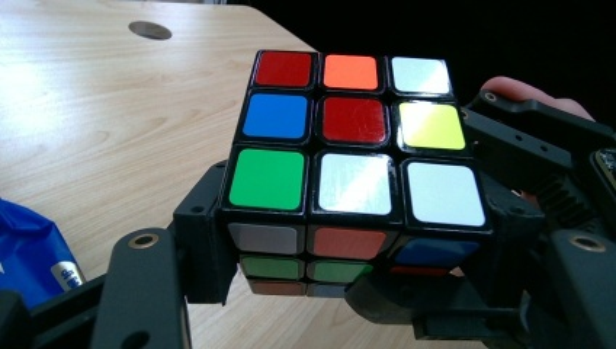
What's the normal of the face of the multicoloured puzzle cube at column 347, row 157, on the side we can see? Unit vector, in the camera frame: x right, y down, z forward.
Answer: x=0.00, y=-0.52, z=-0.86
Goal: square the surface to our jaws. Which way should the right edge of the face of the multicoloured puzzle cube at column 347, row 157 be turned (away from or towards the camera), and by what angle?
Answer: 0°
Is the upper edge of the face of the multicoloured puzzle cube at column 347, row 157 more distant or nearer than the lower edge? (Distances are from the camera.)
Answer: more distant
